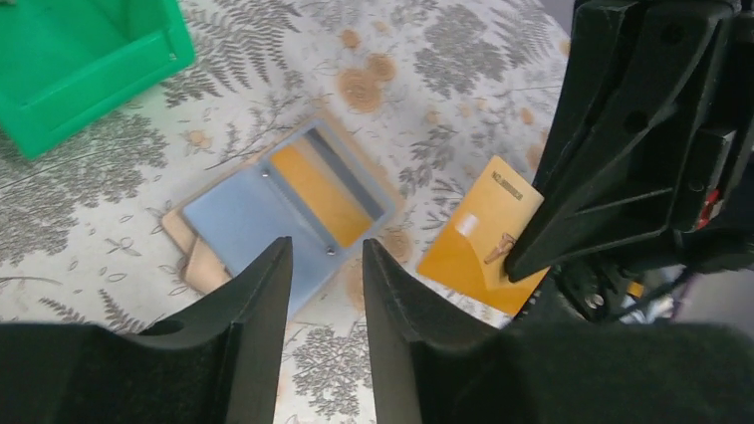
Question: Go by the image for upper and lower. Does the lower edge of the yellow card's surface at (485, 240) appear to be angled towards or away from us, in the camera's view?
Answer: away from us

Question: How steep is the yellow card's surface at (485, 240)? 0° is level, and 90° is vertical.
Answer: 42°

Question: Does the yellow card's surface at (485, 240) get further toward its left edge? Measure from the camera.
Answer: no

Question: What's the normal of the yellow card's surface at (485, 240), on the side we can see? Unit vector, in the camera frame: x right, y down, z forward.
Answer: (0.52, 0.41, -0.75)

